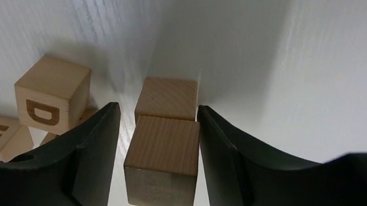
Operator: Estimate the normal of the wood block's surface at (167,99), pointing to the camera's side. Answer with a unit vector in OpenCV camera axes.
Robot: [0.06, -0.74, -0.67]
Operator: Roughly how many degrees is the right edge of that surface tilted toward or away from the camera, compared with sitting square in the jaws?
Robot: 1 deg away from the camera
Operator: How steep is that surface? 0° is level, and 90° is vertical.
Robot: 89 deg
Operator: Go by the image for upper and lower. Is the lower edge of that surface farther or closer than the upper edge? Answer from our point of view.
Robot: closer
